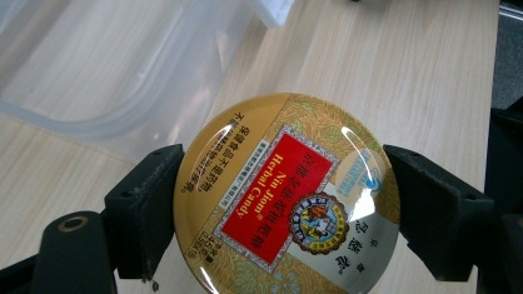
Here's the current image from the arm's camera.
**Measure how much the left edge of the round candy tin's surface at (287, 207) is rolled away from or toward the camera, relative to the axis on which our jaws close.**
1 degree toward the camera

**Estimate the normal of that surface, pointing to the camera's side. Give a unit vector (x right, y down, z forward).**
x=0.03, y=-0.15, z=-0.99

